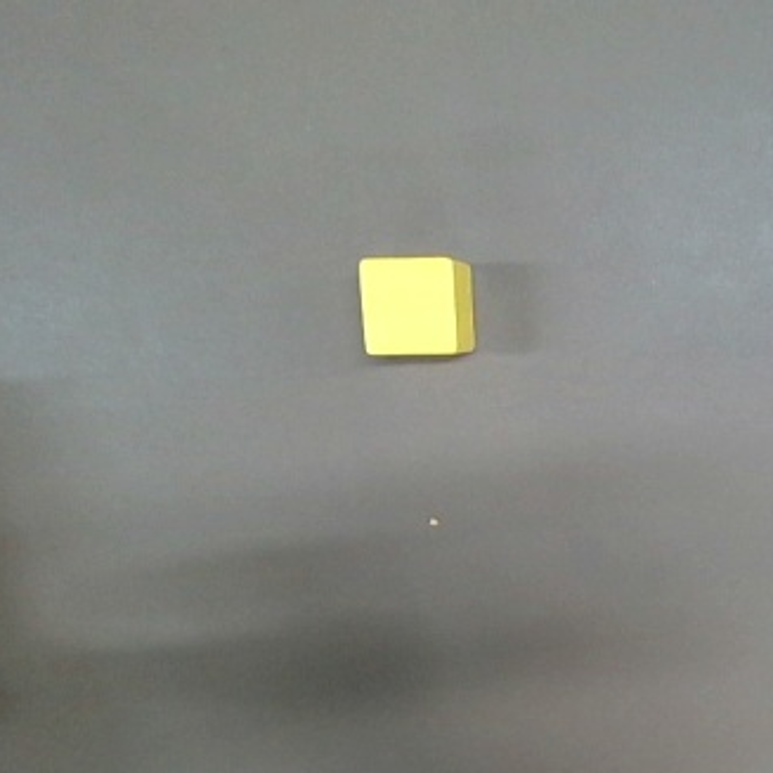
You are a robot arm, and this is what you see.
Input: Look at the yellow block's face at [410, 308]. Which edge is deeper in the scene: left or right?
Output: Left
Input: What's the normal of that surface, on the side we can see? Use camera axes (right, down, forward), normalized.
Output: (-0.27, 0.09, -0.96)
